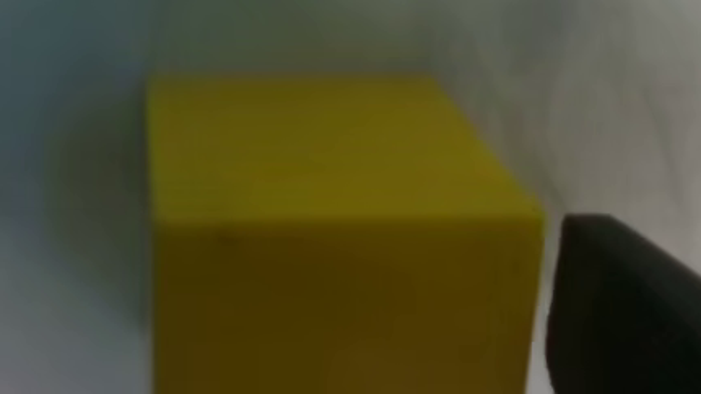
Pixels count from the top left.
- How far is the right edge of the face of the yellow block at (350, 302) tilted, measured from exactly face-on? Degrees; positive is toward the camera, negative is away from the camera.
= -13
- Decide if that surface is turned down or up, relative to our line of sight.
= Down.
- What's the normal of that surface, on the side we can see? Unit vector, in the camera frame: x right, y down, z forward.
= [0.20, 0.43, -0.88]
